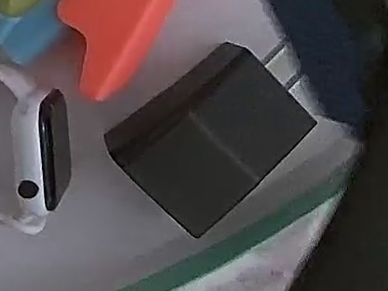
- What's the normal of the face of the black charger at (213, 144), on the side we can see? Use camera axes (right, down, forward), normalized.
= (0.23, 0.23, -0.95)
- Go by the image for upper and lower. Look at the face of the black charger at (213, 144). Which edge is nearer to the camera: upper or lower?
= The upper edge
